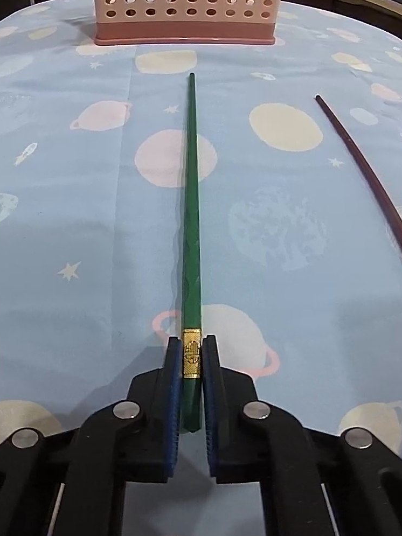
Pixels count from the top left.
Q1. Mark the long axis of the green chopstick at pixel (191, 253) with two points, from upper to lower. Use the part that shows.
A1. (191, 73) and (191, 432)

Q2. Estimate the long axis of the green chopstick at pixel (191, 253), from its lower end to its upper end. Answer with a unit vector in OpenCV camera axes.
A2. x=-0.02, y=-0.87, z=0.49

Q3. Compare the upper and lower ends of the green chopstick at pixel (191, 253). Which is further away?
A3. the upper end

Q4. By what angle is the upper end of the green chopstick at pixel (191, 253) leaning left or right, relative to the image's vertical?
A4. 0°

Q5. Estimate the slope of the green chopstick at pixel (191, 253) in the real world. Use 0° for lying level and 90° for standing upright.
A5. 1°

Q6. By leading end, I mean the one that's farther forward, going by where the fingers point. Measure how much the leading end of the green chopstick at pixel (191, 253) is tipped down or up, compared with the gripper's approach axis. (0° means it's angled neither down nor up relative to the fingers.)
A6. 44° up

